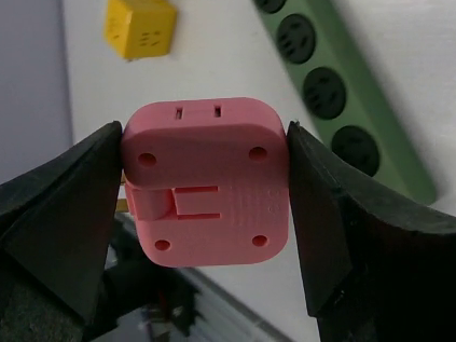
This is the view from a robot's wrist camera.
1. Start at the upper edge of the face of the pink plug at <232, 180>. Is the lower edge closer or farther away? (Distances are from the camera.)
farther away
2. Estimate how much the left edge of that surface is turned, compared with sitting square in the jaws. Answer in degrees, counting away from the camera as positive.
1
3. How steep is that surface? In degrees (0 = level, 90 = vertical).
51°
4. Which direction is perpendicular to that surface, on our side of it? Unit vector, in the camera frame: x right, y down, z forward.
[-0.01, 0.65, -0.76]
